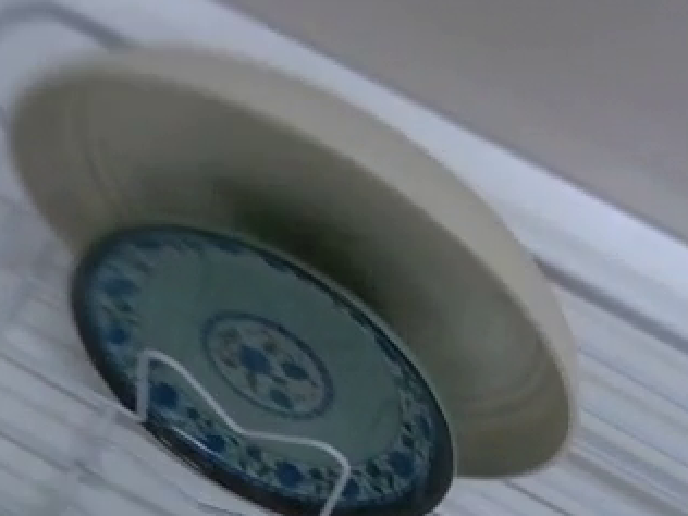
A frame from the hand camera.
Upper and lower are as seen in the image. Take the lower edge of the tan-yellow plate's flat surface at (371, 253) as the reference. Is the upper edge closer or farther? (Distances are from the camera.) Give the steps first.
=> Normal (right, down, forward): x=-0.53, y=0.71, z=-0.46
Result: Closer.
